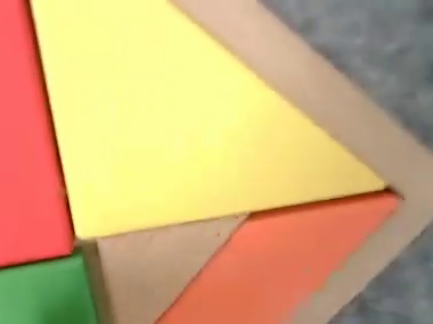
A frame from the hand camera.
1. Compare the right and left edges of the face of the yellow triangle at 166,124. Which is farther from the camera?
right
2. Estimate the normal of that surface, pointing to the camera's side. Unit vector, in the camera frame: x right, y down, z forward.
[0.25, 0.18, -0.95]
